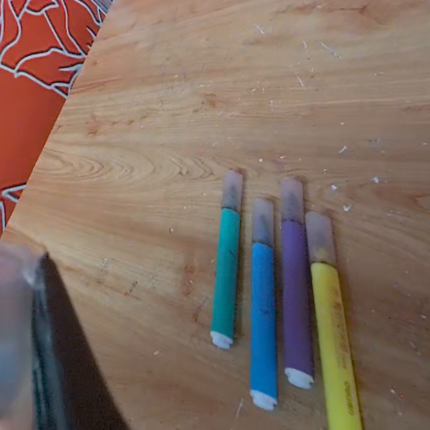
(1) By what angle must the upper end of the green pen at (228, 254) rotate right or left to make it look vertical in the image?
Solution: turn it 4 degrees left
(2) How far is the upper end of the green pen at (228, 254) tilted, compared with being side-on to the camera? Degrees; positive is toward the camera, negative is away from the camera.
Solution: -23
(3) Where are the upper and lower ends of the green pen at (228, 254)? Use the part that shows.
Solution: (234, 170) and (222, 348)
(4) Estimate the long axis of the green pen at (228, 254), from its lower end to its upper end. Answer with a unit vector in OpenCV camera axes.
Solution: [0.15, -0.89, 0.43]
